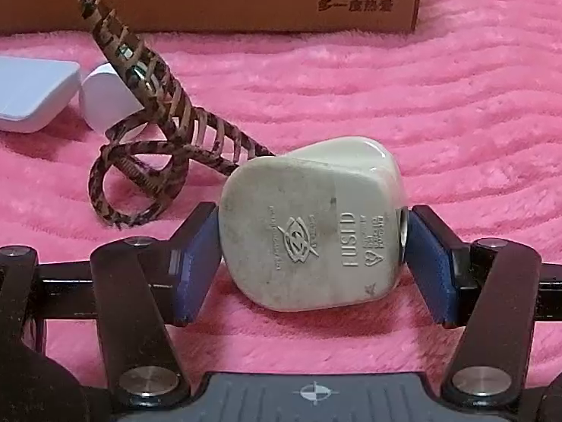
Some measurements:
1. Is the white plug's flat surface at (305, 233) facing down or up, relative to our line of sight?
Down.
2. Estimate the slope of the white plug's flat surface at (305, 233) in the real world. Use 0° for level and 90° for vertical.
59 degrees.
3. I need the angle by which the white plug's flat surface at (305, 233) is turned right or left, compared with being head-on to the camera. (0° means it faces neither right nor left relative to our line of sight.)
Left by 16 degrees.
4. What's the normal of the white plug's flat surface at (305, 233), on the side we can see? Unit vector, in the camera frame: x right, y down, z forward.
(-0.31, 0.27, -0.91)
